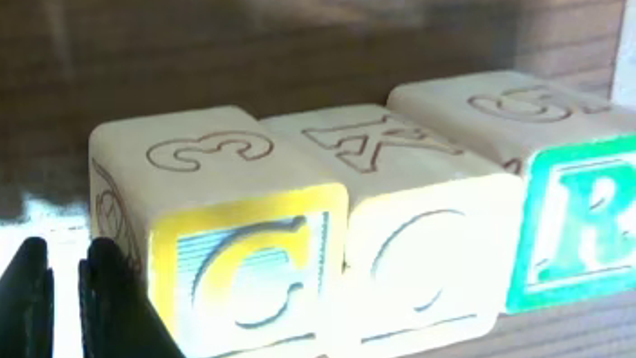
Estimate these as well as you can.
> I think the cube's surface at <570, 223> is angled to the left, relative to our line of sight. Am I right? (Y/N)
N
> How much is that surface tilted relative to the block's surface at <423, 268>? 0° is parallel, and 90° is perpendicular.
2°
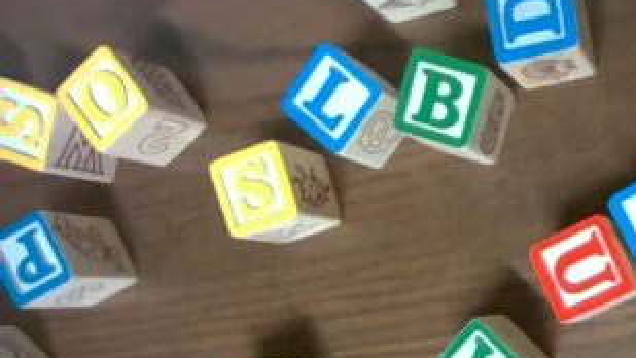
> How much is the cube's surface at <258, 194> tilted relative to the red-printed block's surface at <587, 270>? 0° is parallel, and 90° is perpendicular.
1°
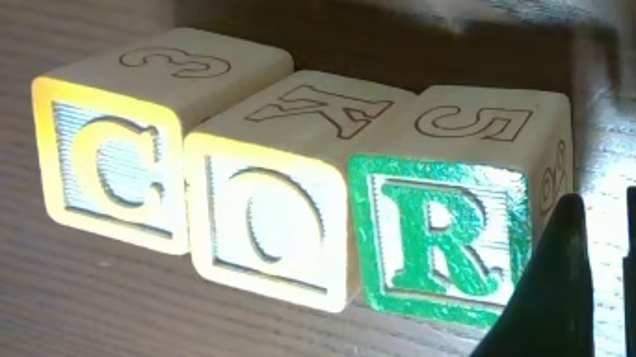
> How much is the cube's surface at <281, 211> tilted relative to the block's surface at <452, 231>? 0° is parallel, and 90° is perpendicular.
1°
